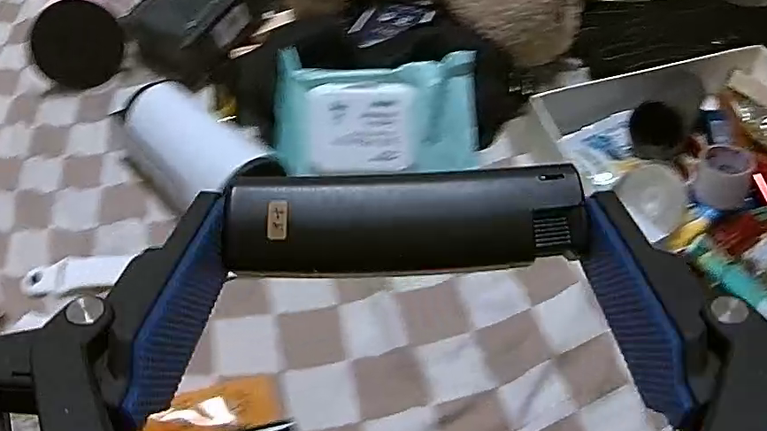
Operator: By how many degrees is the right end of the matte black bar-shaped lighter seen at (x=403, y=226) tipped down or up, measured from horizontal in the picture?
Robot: 4° up
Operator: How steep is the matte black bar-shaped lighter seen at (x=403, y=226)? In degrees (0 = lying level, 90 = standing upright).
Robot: 5°
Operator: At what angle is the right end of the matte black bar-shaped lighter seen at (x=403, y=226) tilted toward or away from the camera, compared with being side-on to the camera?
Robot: 0°
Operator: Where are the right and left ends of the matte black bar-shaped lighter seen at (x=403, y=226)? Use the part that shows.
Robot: (x=585, y=206) and (x=221, y=232)
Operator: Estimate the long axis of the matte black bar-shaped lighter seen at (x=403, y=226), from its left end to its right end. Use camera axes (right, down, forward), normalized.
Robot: x=1.00, y=-0.07, z=-0.04
